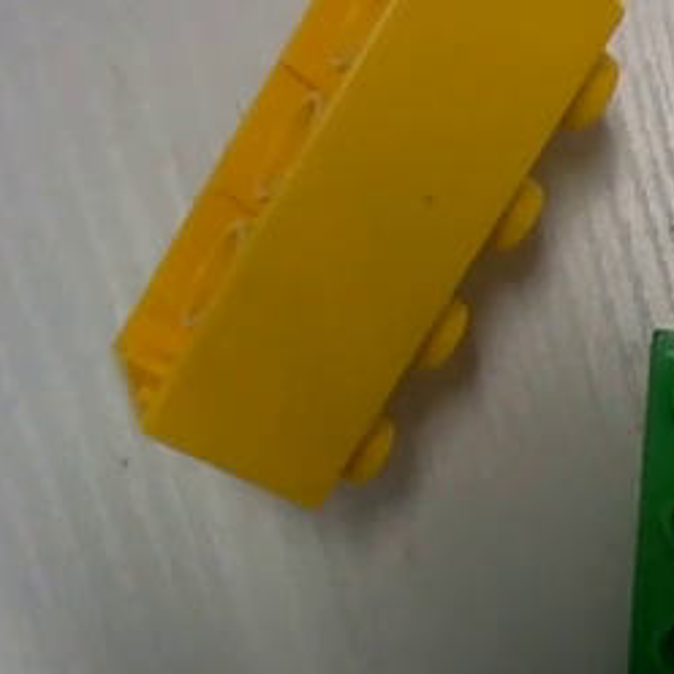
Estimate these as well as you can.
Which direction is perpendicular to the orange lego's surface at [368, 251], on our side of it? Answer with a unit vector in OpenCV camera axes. (0.15, 0.20, -0.97)
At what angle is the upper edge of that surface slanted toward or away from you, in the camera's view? 8° toward me
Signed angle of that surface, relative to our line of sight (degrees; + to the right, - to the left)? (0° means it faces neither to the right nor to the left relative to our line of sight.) 10
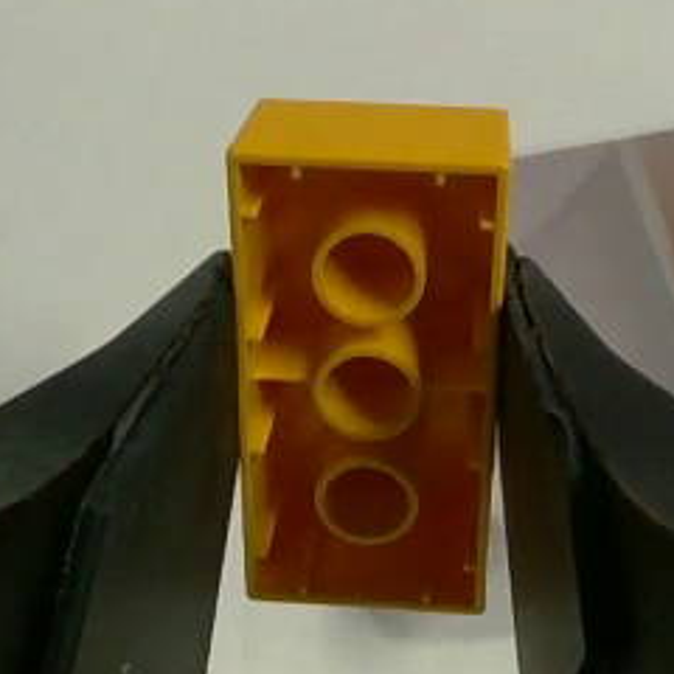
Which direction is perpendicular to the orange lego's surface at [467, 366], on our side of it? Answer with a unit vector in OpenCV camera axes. (-0.10, 0.48, -0.87)
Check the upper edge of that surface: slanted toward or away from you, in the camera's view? toward me
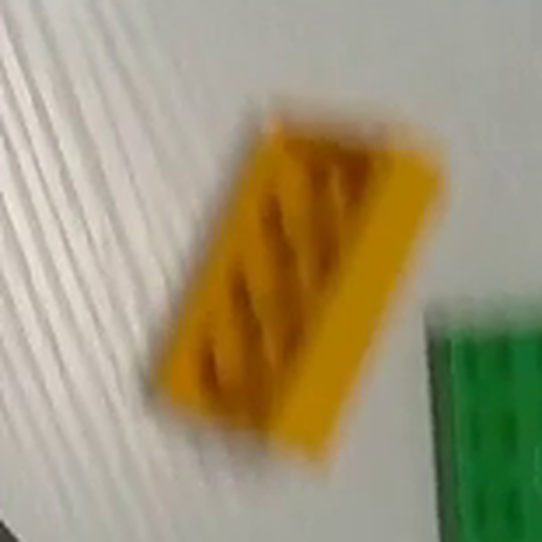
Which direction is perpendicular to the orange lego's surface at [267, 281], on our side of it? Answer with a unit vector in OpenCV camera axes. (-0.23, -0.32, -0.92)
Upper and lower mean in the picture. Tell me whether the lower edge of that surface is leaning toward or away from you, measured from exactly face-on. toward me
